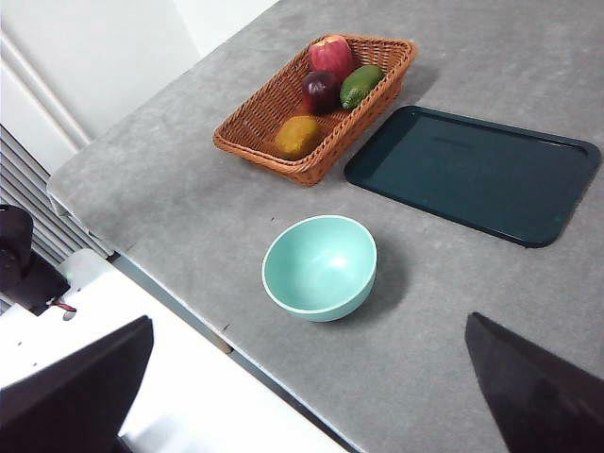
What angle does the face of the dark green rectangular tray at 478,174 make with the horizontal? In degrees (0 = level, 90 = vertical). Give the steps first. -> Normal (right, down, forward): x=-0.29, y=-0.63, z=-0.72
Up: x=-0.29, y=-0.62, z=-0.73
Result: 0°
